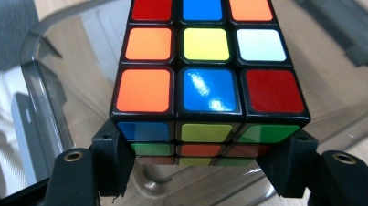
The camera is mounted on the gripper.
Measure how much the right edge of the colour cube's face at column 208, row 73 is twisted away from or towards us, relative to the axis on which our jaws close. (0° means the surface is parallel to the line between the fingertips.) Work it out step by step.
Normal (right, down, forward): (0.04, -0.42, -0.91)
Line between the fingertips: (1.00, 0.01, 0.06)
Result: 1° towards
